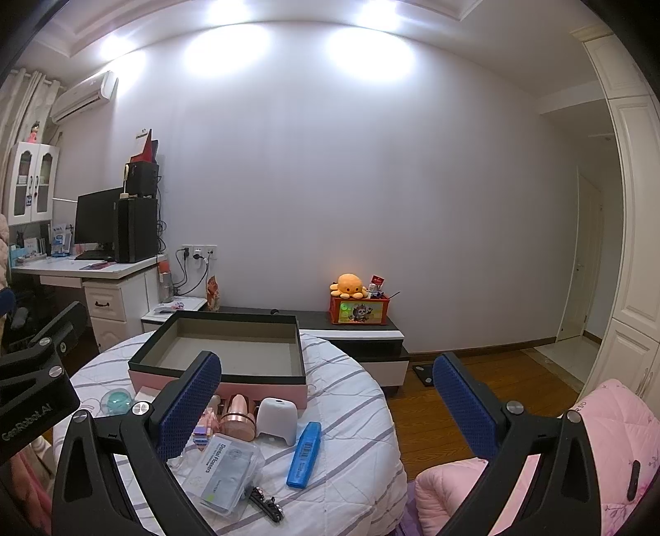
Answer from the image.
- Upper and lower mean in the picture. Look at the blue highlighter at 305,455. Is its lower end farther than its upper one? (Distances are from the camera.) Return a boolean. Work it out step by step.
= Ends: lower 295,488; upper 315,421
Axis, upper to lower (right, down, forward): (-0.15, 0.22, -0.96)
Result: False
